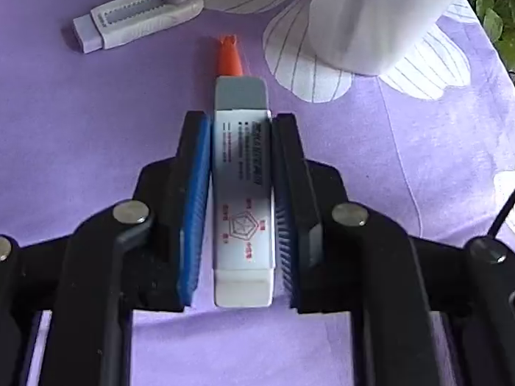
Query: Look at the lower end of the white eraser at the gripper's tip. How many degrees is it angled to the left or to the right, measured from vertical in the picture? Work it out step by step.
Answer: Ends: lower column 246, row 308; upper column 240, row 75
Result: right by 2°
